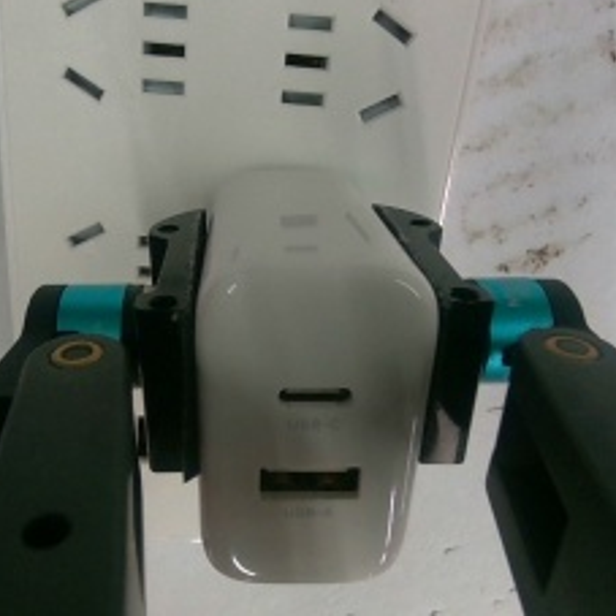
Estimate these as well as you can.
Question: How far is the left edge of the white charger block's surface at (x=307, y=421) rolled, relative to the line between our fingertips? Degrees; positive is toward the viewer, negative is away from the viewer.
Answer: -1

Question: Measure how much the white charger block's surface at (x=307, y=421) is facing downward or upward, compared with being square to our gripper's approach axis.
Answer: downward by 2 degrees

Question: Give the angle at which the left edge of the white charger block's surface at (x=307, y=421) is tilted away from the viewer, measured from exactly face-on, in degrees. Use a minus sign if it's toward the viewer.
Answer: -6

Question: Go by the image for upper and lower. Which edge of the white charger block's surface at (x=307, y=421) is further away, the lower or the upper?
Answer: the lower edge

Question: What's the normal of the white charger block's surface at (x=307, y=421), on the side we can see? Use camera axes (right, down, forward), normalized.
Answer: x=0.09, y=0.36, z=-0.93

